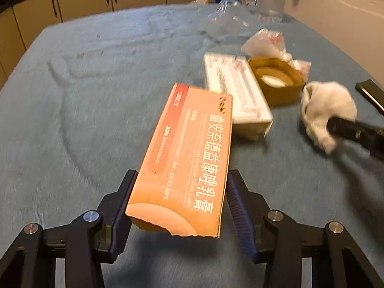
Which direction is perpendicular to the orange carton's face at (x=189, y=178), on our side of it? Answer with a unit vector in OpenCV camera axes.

(0.10, -0.65, -0.75)

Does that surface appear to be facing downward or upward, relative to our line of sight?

Up

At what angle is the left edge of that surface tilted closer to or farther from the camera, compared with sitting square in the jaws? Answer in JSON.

{"direction": "closer", "degrees": 3}

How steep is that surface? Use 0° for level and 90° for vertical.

4°

